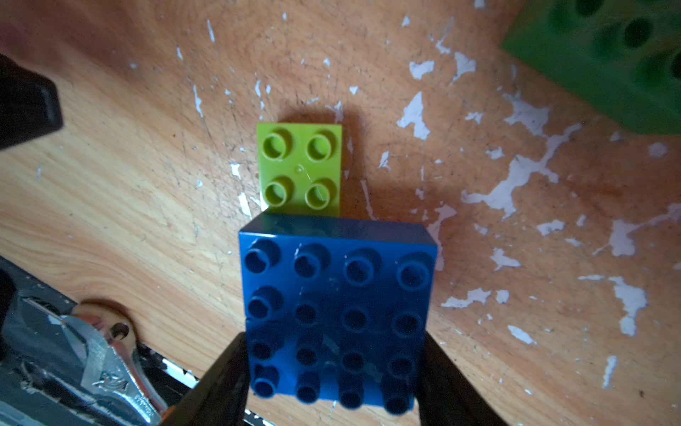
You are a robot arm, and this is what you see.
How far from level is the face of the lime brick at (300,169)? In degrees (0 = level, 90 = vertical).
1 degree

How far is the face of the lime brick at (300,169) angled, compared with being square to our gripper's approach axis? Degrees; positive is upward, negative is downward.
12

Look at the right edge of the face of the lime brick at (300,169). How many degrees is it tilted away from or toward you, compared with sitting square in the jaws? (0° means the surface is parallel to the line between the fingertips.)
5 degrees toward

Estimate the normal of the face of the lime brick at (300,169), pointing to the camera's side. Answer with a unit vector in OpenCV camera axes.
[-0.06, 0.26, -0.96]

